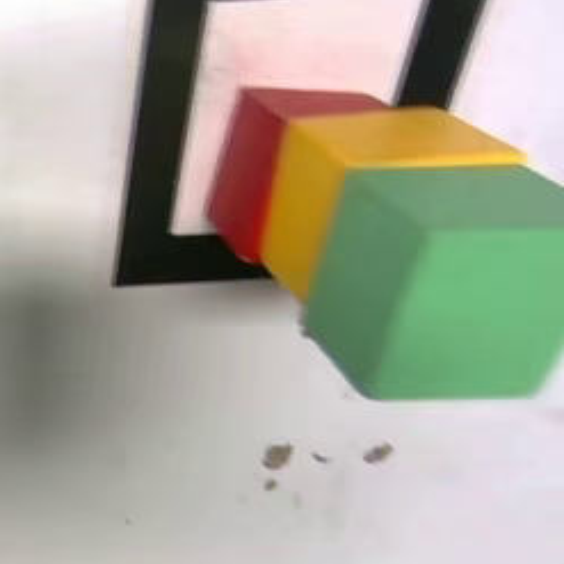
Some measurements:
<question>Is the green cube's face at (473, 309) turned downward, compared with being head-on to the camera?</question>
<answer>Yes</answer>
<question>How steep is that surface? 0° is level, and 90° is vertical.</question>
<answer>5 degrees</answer>
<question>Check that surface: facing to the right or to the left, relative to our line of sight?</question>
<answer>To the right</answer>
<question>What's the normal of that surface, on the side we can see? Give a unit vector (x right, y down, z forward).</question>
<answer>x=0.29, y=0.39, z=-0.87</answer>
